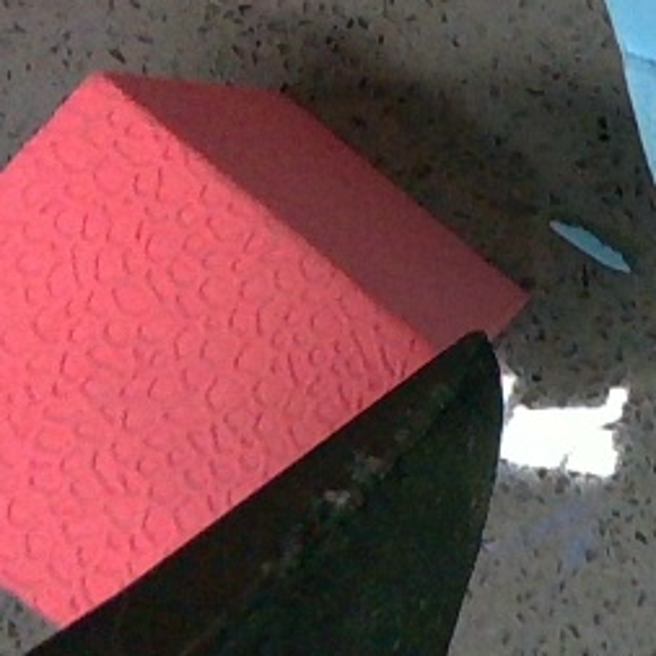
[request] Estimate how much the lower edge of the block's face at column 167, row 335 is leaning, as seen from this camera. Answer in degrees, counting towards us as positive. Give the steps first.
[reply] Normal (right, down, forward): (-0.32, 0.13, -0.94)
Result: -9
